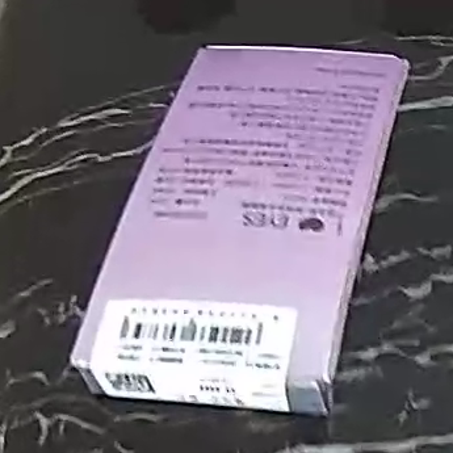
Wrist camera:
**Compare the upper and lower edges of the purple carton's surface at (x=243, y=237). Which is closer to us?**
the lower edge

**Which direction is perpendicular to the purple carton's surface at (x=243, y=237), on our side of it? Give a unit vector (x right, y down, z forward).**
(-0.11, -0.60, -0.79)

